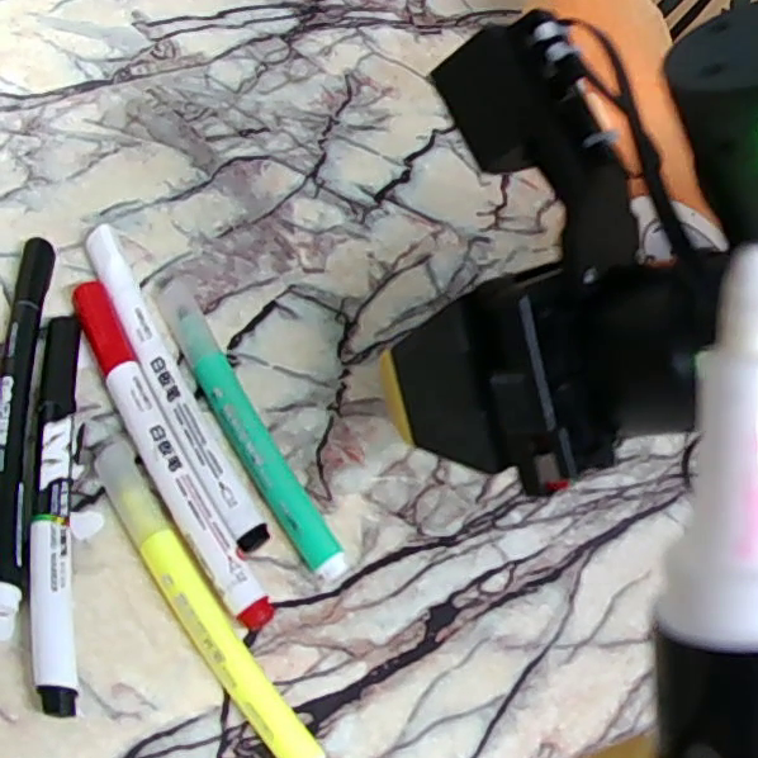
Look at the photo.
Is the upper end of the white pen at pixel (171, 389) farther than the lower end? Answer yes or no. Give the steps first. Ends: upper (97, 227); lower (261, 546)
Axis, lower to upper (right, down, forward): [-0.55, -0.80, 0.24]
Result: yes
